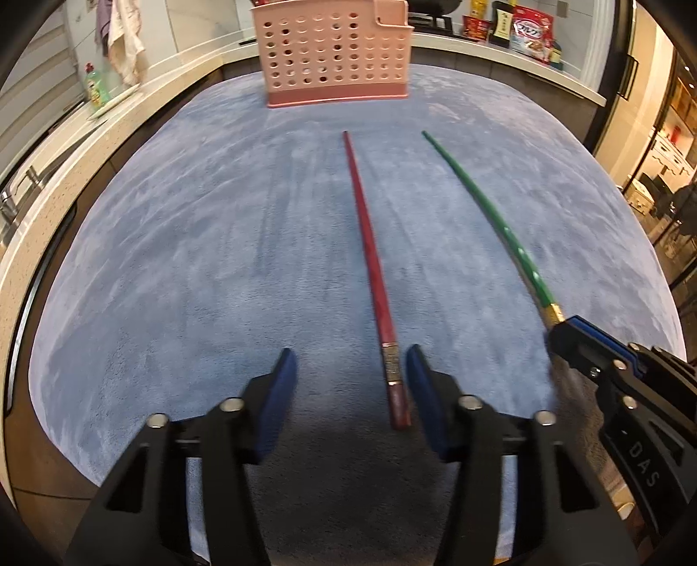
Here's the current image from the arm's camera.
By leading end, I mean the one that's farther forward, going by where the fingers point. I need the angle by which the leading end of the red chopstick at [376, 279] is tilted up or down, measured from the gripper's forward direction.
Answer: Up by 43 deg.
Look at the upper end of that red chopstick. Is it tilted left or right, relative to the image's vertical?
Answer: Left.
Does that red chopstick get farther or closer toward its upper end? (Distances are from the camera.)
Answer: Farther.
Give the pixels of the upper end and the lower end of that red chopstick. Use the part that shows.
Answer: [344, 131] and [401, 429]
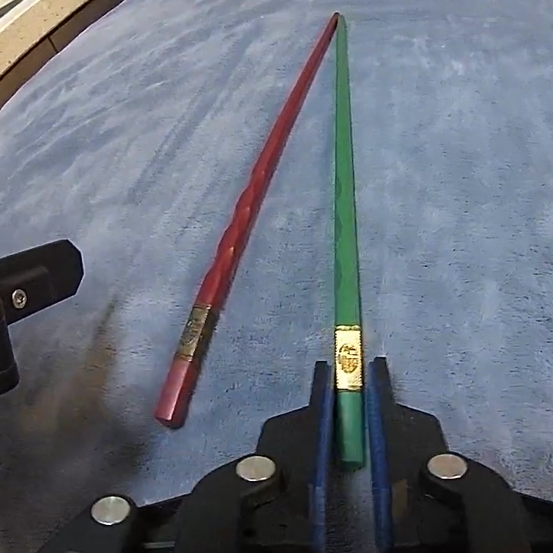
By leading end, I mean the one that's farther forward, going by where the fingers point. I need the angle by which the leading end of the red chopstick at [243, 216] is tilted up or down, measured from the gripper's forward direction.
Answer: Up by 41 deg.
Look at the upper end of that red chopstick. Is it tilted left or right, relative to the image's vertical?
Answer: Right.
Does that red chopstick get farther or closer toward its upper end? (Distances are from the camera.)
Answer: Farther.
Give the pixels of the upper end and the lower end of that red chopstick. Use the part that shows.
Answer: [338, 14] and [166, 426]
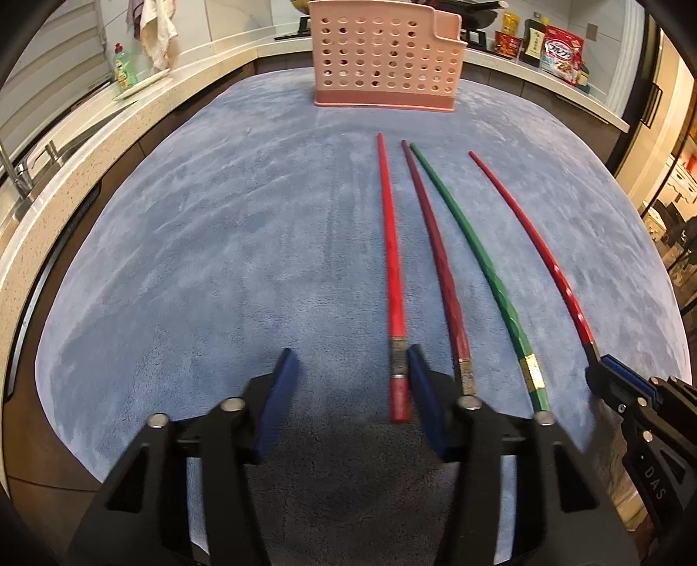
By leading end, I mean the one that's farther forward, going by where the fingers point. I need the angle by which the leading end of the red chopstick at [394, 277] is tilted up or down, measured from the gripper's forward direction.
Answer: Up by 43 deg.
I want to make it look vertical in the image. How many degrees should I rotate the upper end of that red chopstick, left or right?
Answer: Turn it right by 4 deg.
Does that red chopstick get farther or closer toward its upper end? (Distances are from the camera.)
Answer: Farther.
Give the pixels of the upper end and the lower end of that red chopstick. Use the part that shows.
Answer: [379, 133] and [399, 422]
